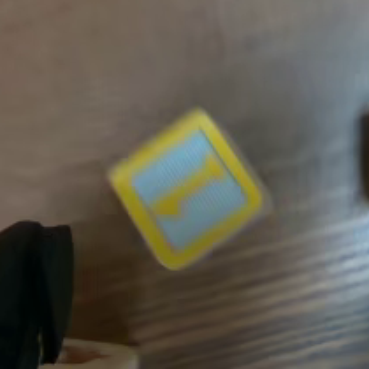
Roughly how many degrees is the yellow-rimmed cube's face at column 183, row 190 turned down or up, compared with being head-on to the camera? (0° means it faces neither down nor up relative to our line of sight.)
Up by 2°.

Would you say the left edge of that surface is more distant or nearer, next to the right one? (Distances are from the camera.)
More distant.

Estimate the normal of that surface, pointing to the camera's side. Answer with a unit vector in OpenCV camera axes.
(-0.24, -0.04, -0.97)

